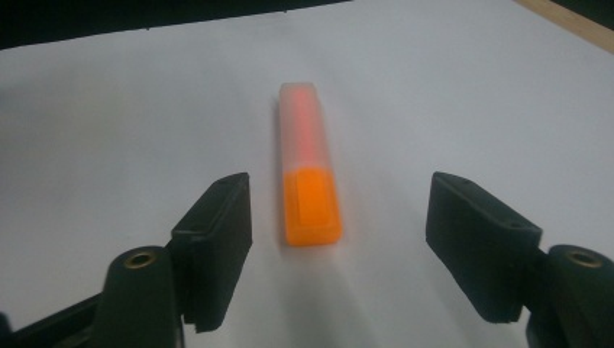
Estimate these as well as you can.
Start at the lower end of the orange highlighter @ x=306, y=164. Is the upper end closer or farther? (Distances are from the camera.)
farther
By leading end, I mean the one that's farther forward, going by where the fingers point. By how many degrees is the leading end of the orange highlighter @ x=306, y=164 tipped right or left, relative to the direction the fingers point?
7 degrees left
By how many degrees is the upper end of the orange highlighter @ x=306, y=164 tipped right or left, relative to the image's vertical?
8 degrees left
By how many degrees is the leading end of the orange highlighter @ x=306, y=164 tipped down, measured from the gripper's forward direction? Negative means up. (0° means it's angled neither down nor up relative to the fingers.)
-34
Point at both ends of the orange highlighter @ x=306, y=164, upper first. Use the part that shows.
x=295, y=83 and x=316, y=244
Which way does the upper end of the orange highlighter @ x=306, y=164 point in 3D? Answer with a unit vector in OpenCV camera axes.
(-0.10, -0.79, 0.61)
